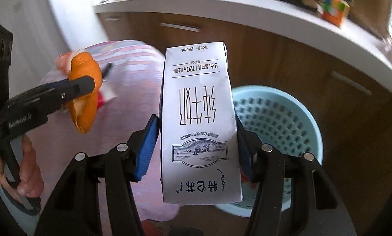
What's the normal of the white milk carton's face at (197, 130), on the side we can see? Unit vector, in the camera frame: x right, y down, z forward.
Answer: [-0.13, -0.24, -0.96]
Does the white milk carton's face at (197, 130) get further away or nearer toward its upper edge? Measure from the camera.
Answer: further away
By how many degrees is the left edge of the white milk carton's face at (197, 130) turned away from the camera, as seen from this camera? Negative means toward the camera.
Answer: 7
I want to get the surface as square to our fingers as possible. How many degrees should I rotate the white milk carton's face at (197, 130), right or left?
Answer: turn it 10° right
